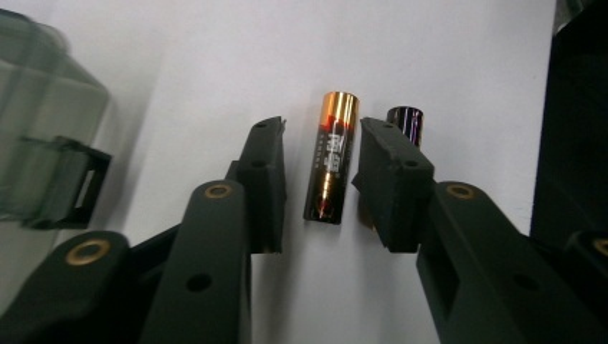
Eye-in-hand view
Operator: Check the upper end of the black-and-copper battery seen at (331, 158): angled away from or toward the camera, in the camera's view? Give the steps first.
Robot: Ends: upper (342, 92); lower (321, 222)
Axis, lower to upper (right, down, forward): [0.17, -0.98, 0.14]
Result: Away
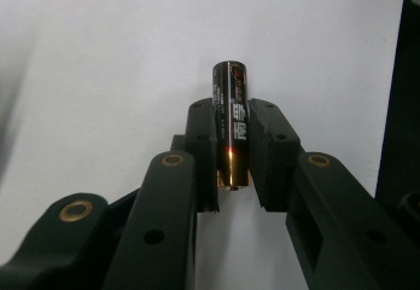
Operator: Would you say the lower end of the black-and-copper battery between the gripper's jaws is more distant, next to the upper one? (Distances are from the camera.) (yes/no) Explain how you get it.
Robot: Ends: lower (235, 189); upper (229, 61)
Axis, upper to lower (right, down, forward): [0.01, 0.96, -0.29]
Result: No
